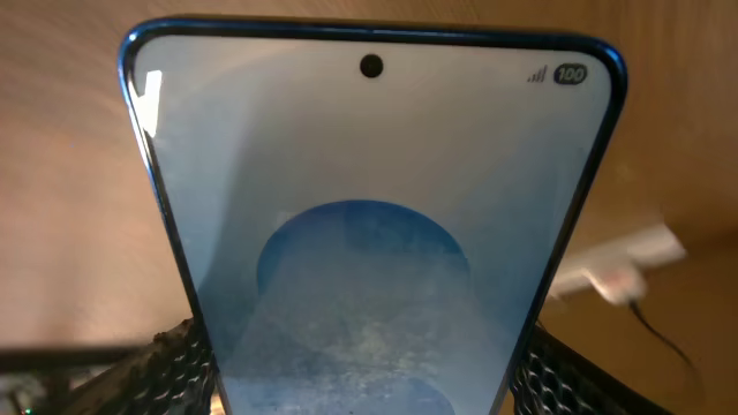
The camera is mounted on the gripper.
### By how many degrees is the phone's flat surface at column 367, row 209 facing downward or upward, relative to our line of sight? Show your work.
Normal (right, down, forward): (-0.03, 0.49, -0.87)
Result: 29° down

